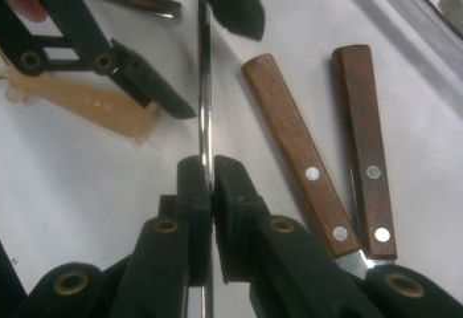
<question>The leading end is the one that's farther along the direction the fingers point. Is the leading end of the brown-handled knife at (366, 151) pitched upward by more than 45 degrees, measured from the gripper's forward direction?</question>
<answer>Yes.</answer>
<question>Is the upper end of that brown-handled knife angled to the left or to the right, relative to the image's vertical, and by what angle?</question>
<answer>8 degrees to the left.</answer>
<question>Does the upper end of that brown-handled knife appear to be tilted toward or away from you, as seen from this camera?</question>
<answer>Away from me.</answer>
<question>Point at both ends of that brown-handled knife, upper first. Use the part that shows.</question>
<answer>(351, 45) and (381, 261)</answer>
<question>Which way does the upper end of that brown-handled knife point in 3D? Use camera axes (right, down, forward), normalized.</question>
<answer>[-0.06, -0.99, 0.15]</answer>
